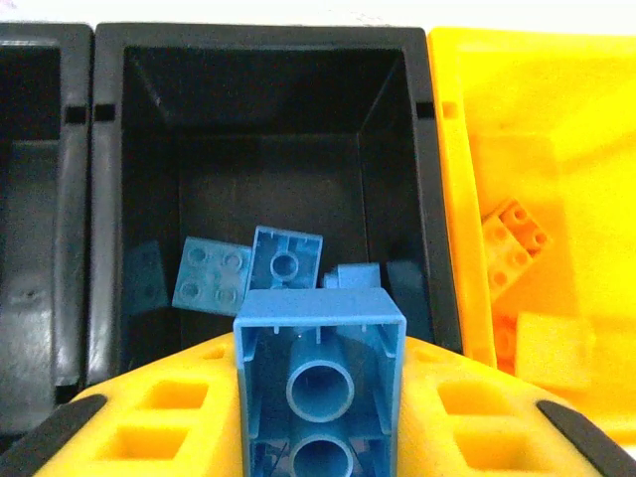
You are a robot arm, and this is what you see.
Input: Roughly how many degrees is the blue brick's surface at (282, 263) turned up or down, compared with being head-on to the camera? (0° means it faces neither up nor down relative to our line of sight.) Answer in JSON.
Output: {"direction": "up", "degrees": 1}
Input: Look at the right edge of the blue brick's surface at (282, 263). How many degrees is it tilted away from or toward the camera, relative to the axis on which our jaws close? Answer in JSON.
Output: {"direction": "away", "degrees": 6}
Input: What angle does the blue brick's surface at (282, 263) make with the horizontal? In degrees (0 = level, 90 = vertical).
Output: 4 degrees.
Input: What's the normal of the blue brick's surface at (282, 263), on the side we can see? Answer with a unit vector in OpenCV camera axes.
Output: (0.10, -0.08, -0.99)
